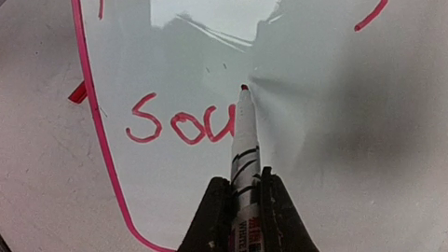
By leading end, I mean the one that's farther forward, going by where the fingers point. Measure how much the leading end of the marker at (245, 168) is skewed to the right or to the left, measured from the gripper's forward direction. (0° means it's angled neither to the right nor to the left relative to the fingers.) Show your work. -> Ends: upper (244, 85); lower (246, 251)
Axis, lower to upper (right, down, forward): [0.05, -0.60, 0.80]
Fingers: [0.05, -0.69, 0.72]
Result: 0°
